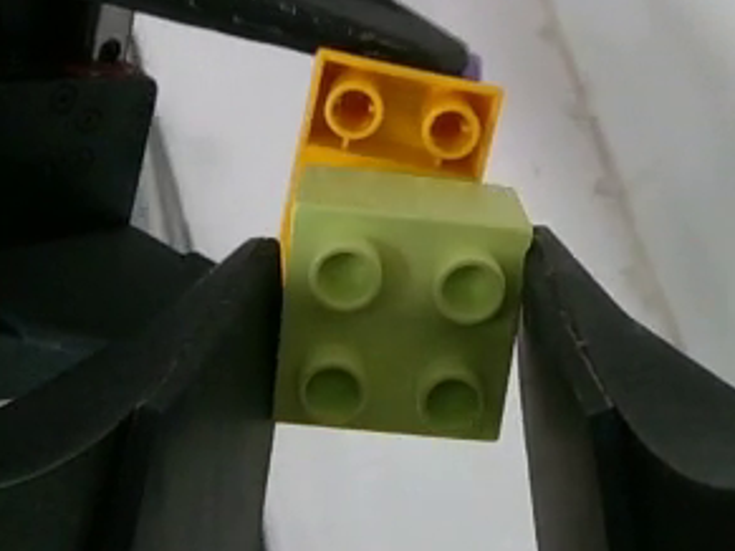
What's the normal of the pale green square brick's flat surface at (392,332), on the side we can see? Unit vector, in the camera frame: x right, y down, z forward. (-0.01, 0.36, -0.93)
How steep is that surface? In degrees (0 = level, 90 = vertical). 59 degrees
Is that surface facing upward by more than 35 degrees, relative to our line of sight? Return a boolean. false
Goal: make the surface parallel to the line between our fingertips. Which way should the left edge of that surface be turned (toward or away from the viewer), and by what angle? turn it 4 degrees away from the viewer
